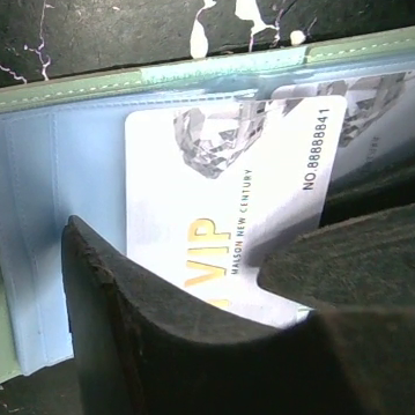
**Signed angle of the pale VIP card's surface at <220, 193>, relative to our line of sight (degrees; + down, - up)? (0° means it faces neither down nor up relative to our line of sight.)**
32

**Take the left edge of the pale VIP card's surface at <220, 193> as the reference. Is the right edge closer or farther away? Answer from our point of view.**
farther away

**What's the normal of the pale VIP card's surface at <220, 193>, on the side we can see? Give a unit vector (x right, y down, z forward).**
(0.28, 0.53, -0.80)

